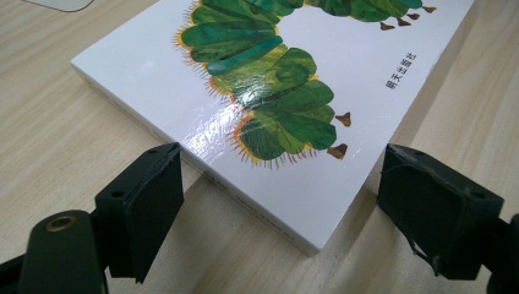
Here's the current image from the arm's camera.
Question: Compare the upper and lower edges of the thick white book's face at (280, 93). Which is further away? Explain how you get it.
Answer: Normal (right, down, forward): [0.02, -0.46, -0.89]
Result: The upper edge

